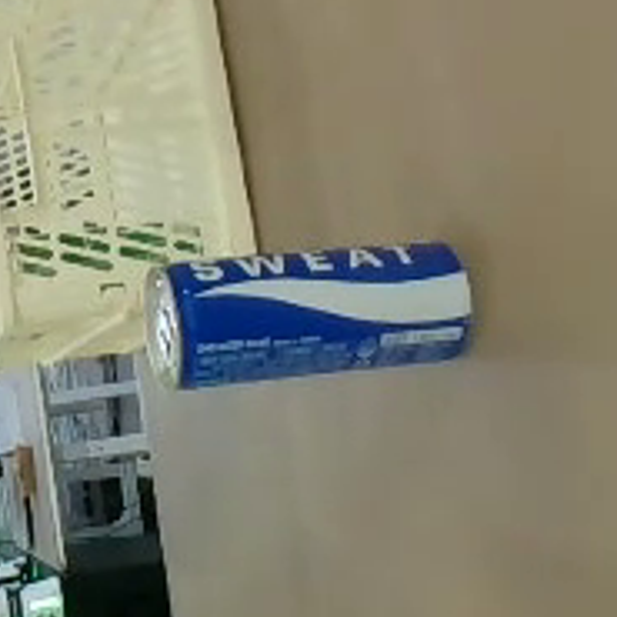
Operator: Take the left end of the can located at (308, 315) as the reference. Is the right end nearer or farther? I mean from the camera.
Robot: Farther
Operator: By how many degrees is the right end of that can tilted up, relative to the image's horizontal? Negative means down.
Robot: 7
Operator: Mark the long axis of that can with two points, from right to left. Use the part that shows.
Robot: (470, 297) and (146, 335)
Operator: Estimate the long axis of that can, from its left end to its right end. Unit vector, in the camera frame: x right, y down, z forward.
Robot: x=0.94, y=-0.12, z=0.31
